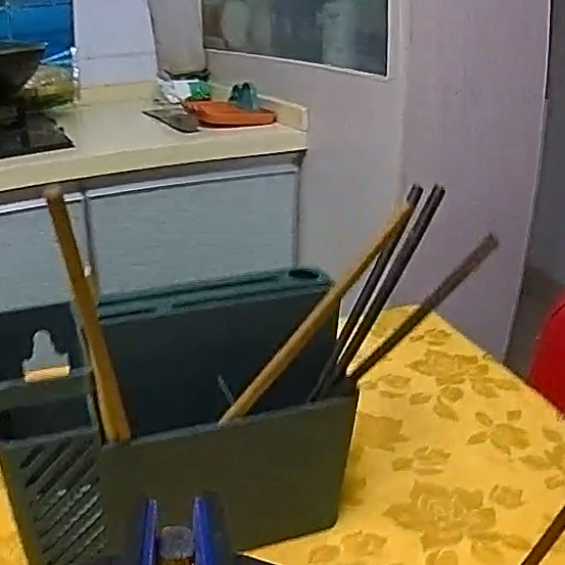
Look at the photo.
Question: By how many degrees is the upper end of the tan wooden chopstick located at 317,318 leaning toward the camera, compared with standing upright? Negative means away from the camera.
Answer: -14

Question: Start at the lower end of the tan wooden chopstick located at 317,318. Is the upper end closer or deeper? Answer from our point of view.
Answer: Closer.

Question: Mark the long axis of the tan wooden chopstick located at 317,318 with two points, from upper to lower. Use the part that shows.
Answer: 409,208 and 223,426

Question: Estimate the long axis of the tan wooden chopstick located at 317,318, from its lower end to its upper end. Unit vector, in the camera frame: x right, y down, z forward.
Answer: (0.62, -0.76, -0.19)

